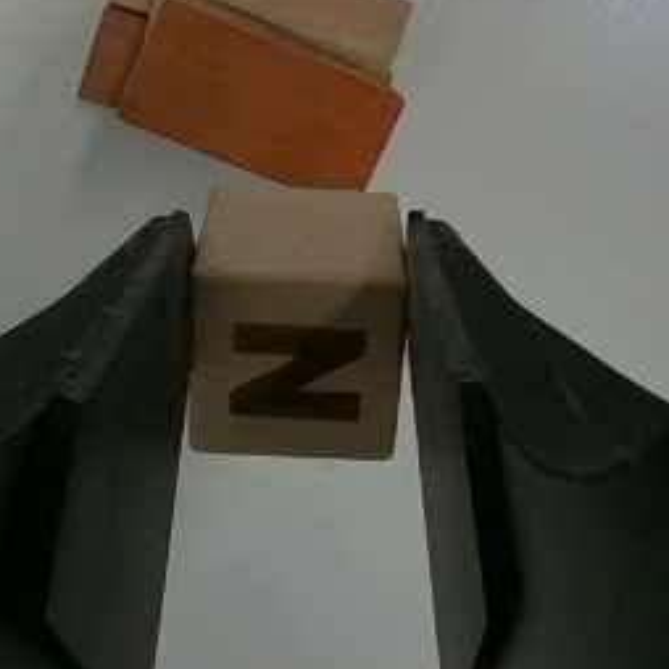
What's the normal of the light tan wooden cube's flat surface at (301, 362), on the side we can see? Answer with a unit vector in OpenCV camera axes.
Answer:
x=-0.03, y=0.55, z=-0.84
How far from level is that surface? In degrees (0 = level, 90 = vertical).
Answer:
13°
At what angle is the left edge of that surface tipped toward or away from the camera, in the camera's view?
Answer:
Away from the camera by 4°
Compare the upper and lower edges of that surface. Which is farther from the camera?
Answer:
The lower edge
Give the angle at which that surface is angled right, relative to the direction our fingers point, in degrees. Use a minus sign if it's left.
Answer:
-2
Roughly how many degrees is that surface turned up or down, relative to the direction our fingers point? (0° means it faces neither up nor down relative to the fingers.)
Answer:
Up by 29°
